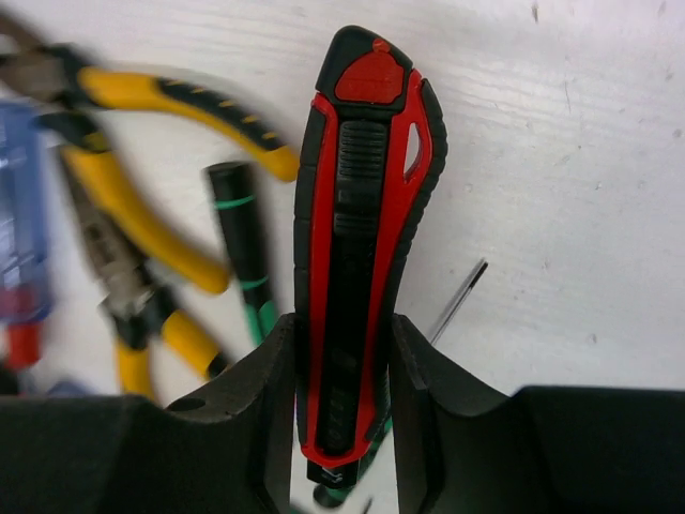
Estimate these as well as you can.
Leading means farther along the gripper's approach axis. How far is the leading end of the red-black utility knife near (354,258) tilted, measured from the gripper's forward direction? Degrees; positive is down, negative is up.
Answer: -64
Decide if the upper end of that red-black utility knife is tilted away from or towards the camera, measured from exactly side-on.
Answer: Towards
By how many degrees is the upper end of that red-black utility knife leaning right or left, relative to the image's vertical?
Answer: 6 degrees right
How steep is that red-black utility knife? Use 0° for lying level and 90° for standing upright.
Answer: 1 degree
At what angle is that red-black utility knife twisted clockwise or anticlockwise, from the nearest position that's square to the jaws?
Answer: 6 degrees clockwise
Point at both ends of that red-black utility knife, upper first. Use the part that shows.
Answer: (378,28) and (331,487)
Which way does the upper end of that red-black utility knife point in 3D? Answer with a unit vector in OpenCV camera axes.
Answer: [0.08, -0.93, -0.37]
